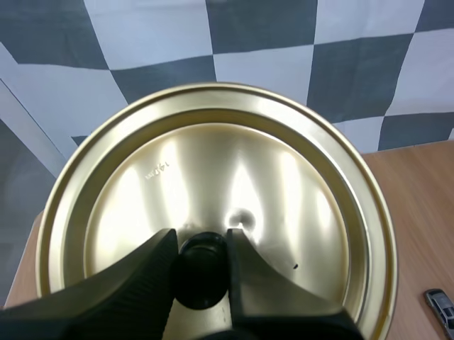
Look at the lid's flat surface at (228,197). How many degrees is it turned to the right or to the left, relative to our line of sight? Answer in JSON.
{"direction": "left", "degrees": 3}
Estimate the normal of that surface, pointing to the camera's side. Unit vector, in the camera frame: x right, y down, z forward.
(-0.06, -0.11, -0.99)
